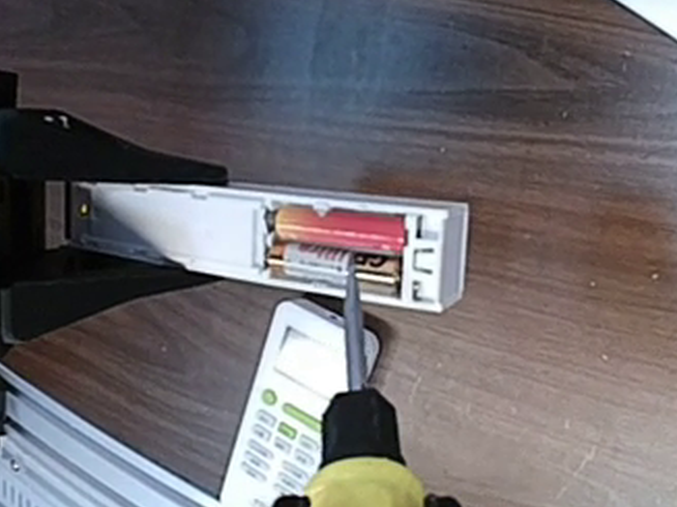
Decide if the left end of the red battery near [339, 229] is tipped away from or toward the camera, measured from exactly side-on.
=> Away
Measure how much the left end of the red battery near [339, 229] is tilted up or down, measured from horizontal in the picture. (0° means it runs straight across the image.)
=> Up by 7 degrees
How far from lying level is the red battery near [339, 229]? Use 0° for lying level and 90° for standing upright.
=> 4 degrees
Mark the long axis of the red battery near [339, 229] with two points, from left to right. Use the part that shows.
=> [273, 222] and [406, 237]
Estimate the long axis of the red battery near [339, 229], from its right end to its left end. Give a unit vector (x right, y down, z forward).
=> x=-0.90, y=-0.12, z=0.42
